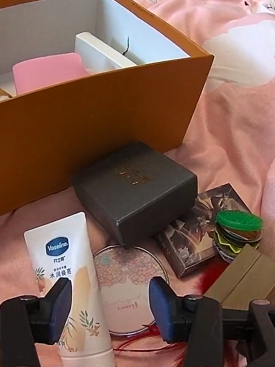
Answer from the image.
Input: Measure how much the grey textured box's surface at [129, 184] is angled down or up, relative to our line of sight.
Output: Up by 49°
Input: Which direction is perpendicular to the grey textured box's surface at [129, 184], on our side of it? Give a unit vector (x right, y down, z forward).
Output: x=-0.12, y=-0.75, z=-0.65
